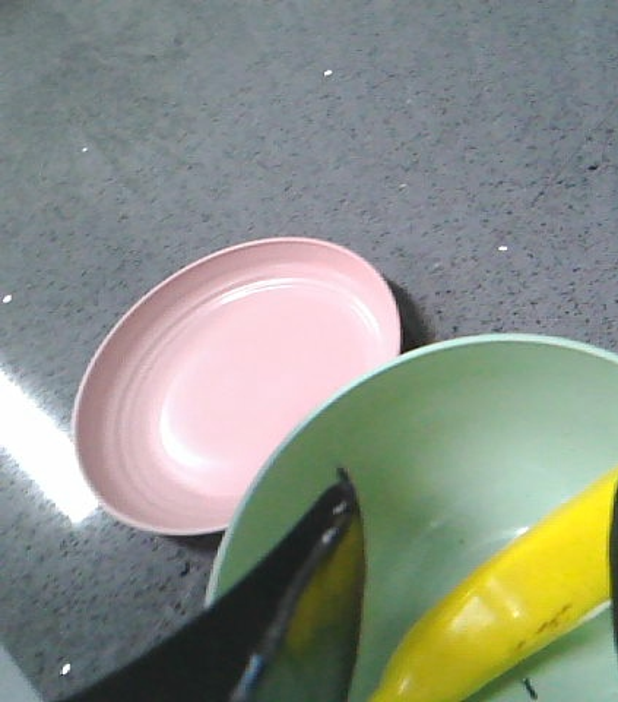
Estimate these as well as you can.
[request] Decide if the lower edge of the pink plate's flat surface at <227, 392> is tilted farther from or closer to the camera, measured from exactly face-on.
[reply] Closer to the camera.
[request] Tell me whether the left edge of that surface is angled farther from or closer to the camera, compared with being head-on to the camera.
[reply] Farther from the camera.
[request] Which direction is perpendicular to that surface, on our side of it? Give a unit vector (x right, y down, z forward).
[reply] x=-0.40, y=-0.55, z=-0.73
